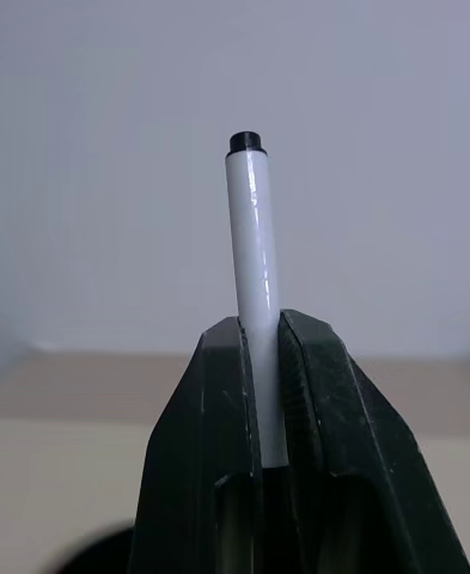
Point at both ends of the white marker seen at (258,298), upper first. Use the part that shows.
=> (241,132) and (274,467)
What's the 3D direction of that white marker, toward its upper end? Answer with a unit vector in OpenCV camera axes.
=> x=-0.08, y=-0.94, z=0.34
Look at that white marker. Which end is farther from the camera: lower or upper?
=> Upper
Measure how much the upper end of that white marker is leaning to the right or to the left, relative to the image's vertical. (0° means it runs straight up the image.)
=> 6° left
